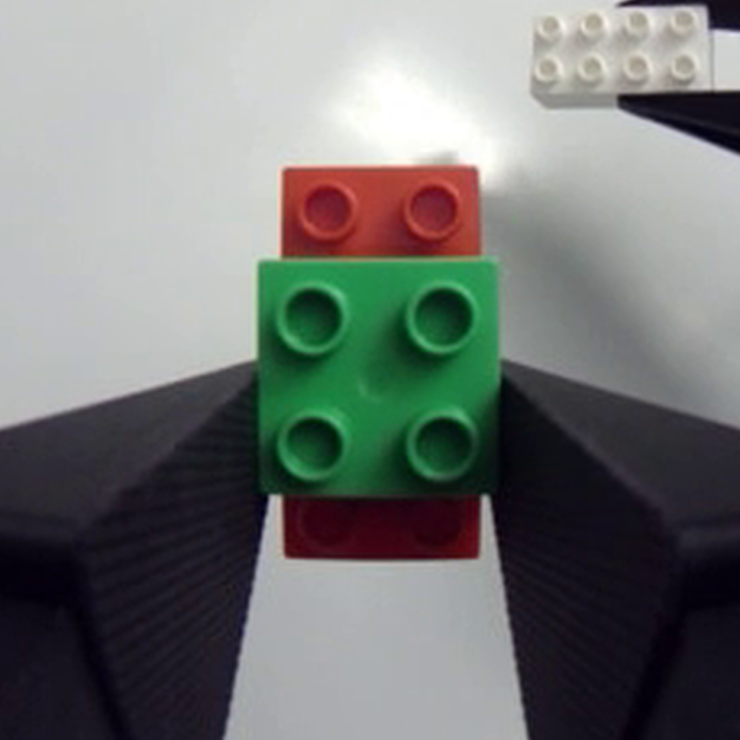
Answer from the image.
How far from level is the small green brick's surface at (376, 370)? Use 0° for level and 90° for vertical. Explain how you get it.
Normal (right, down, forward): x=-0.05, y=-0.06, z=-1.00
Up: x=0.26, y=-0.12, z=-0.96
Result: 18 deg
